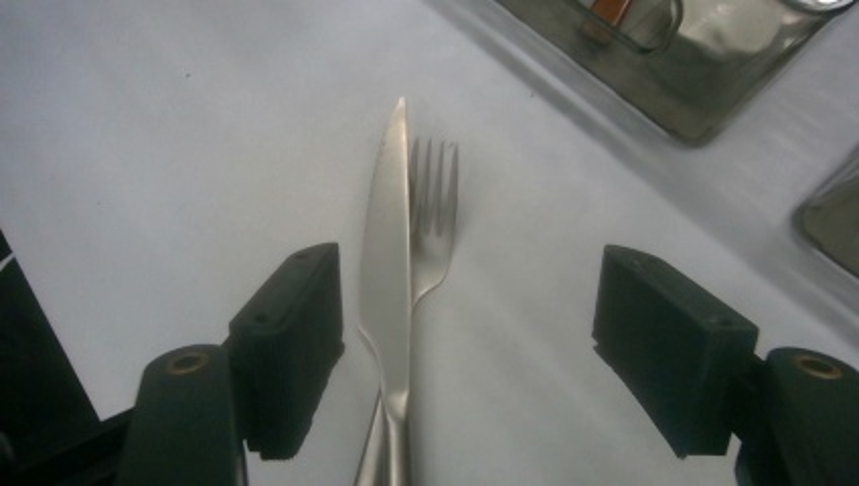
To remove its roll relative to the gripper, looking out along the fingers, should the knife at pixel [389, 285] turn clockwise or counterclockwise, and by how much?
turn it clockwise by 2°

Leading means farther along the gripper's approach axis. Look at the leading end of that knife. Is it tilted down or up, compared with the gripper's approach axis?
up

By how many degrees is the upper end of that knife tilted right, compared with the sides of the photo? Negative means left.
-1

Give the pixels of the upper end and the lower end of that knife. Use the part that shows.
[386, 99] and [392, 485]

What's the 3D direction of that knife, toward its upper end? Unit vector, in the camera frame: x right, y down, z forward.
(-0.03, -0.98, 0.18)

